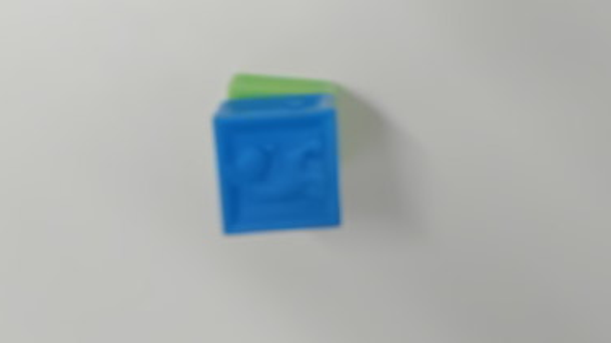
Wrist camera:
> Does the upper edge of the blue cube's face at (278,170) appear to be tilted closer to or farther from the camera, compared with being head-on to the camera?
Closer.
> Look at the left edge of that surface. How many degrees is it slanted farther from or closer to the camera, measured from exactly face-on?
Closer by 1°.
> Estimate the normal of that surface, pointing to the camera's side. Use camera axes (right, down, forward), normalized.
(0.04, 0.14, -0.99)
